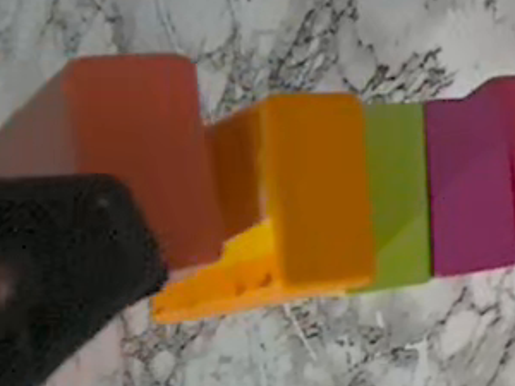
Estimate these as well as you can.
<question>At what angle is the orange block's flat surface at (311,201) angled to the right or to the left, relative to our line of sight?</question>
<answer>24 degrees right.</answer>
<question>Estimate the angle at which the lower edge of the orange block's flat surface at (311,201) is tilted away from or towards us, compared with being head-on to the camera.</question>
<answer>6 degrees towards.</answer>
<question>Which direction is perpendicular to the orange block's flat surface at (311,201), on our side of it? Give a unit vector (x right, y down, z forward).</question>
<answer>x=0.37, y=-0.10, z=-0.92</answer>
